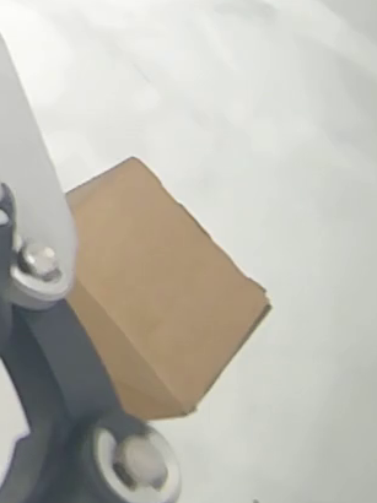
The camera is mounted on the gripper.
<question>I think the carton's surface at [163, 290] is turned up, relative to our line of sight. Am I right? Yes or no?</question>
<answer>yes</answer>
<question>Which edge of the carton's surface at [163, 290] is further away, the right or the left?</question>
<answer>right</answer>
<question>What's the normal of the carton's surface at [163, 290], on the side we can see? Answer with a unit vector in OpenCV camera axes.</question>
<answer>(0.66, -0.36, -0.66)</answer>
